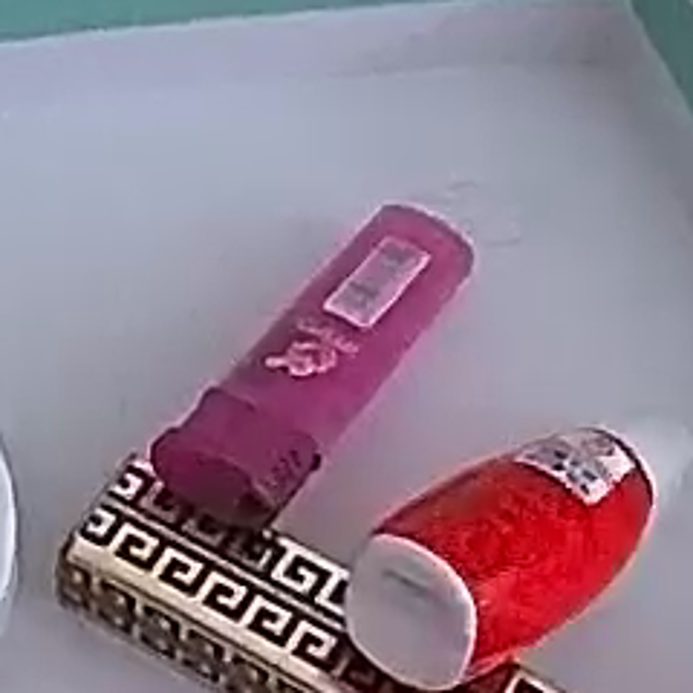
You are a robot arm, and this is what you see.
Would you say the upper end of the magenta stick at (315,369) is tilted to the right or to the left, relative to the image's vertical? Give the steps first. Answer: Ends: upper (441,216); lower (188,522)
Result: To the right
